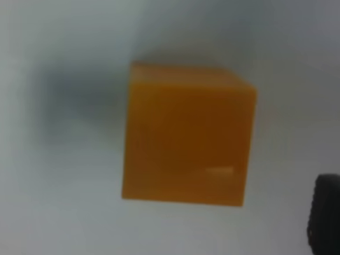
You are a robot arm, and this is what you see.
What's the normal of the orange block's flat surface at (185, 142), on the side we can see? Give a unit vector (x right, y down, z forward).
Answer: x=0.12, y=0.26, z=-0.96
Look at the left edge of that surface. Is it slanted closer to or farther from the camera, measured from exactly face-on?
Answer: Closer to the camera.
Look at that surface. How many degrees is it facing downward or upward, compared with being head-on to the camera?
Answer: Downward by 17°.
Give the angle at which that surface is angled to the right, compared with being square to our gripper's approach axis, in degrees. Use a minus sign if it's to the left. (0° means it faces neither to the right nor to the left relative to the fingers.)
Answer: -2
